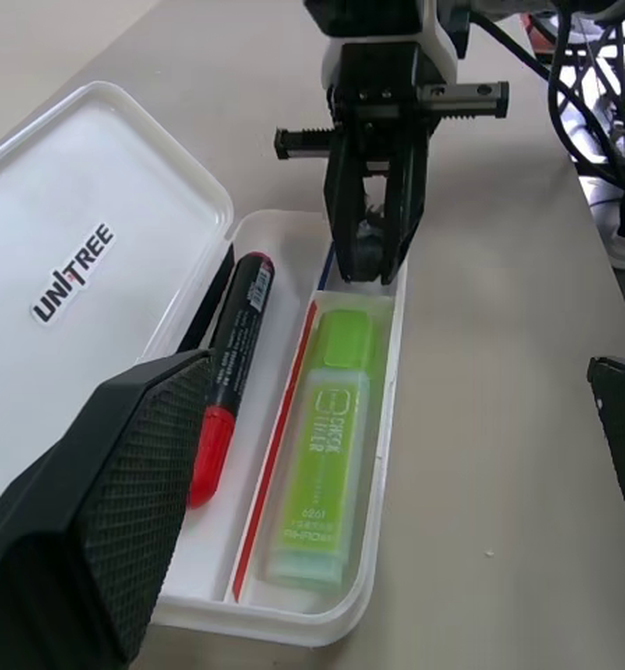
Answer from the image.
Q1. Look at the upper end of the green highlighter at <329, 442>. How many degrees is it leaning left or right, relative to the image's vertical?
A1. 9° right

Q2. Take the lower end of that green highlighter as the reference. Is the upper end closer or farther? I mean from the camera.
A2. Farther

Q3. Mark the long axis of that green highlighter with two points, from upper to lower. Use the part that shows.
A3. <349, 309> and <306, 588>

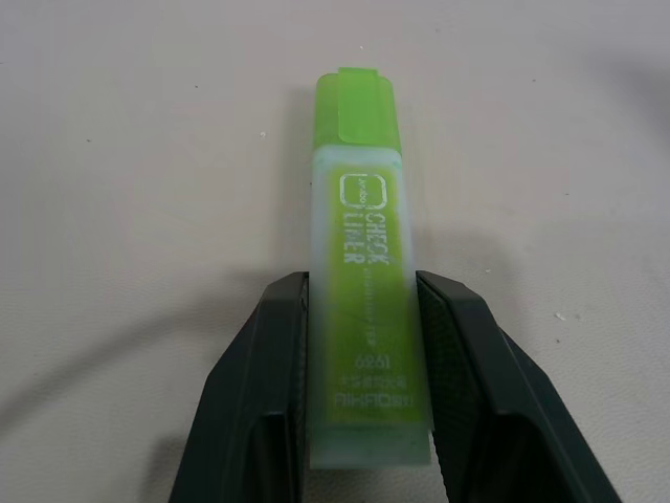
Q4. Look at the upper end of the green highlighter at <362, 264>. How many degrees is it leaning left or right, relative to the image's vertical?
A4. 2° left

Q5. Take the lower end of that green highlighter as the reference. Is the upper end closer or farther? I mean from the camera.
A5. Farther

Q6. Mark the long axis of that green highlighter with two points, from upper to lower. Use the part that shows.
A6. <354, 67> and <371, 468>

